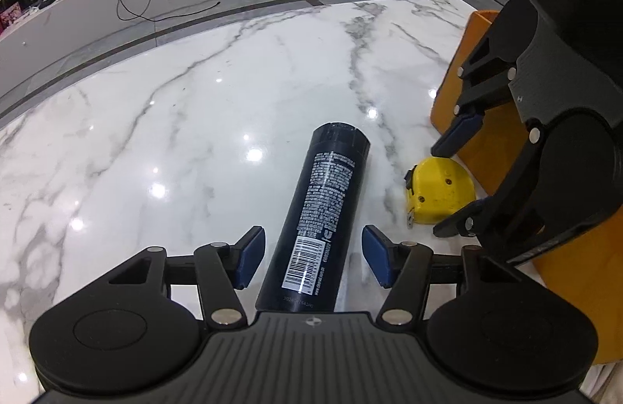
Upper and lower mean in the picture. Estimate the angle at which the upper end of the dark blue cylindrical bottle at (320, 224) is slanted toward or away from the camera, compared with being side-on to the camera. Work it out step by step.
Ends: upper (346, 123); lower (292, 323)
Axis, lower to upper (right, down, forward): x=0.25, y=-0.85, z=0.45
Result: 27° away from the camera.
